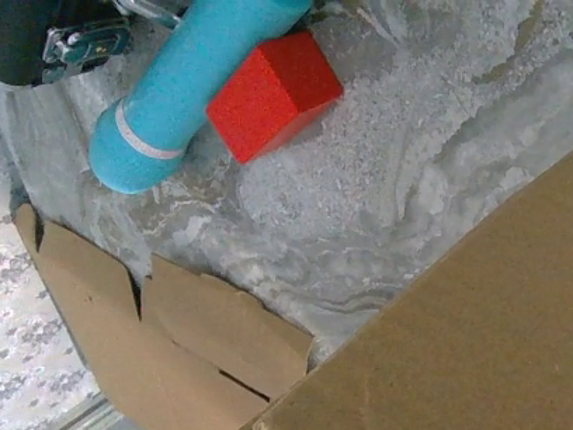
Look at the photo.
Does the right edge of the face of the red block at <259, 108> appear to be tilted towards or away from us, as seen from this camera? Towards.
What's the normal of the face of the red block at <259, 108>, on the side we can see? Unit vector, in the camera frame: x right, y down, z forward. (-0.70, 0.45, -0.55)
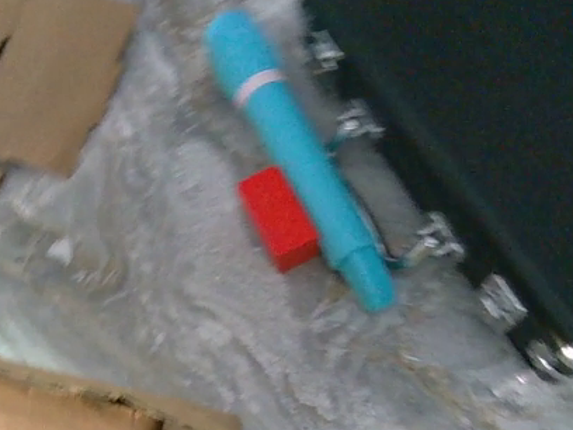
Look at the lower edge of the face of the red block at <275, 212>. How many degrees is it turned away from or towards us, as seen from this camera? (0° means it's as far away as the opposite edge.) Towards by 27 degrees.
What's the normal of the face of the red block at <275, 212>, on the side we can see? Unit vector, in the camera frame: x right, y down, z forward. (-0.08, -0.45, -0.89)
